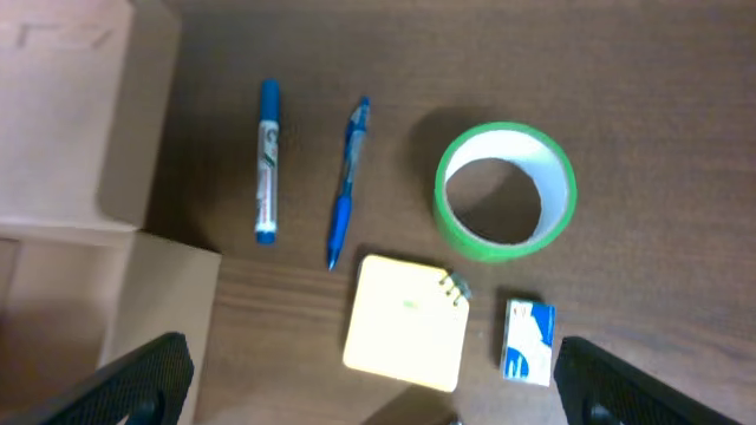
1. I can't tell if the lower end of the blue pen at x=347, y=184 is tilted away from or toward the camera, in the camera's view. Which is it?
toward
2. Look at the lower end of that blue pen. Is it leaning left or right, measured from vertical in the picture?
left
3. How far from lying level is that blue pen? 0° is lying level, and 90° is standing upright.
1 degree
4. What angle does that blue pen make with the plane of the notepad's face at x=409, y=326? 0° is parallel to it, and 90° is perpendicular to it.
3 degrees
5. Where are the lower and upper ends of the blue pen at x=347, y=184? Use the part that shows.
x=331, y=269 and x=363, y=96
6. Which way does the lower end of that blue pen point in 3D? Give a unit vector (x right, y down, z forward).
x=-0.16, y=0.96, z=-0.21
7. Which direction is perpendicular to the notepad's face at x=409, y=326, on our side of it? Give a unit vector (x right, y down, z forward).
x=-0.11, y=-0.17, z=-0.98
